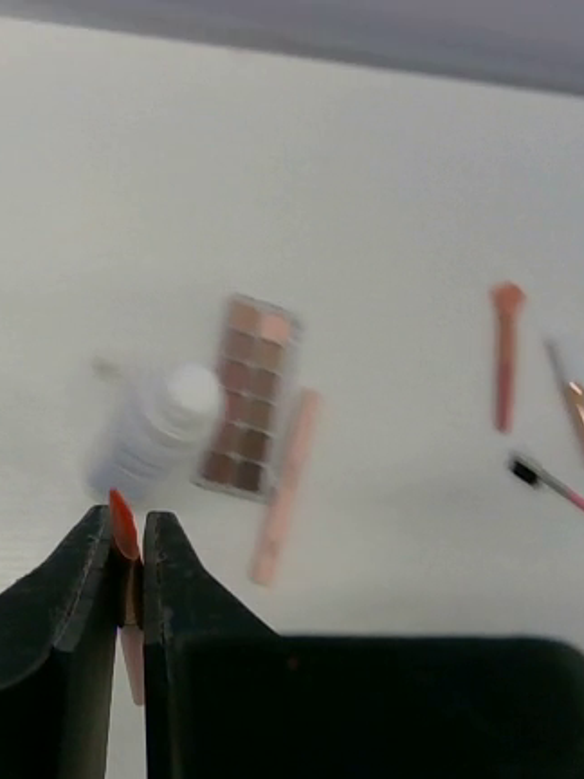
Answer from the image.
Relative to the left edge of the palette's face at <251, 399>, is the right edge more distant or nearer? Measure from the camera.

more distant

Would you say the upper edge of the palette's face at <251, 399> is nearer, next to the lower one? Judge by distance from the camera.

no

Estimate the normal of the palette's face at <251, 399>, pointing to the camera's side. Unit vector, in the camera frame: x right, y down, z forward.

(0.44, -0.33, -0.84)

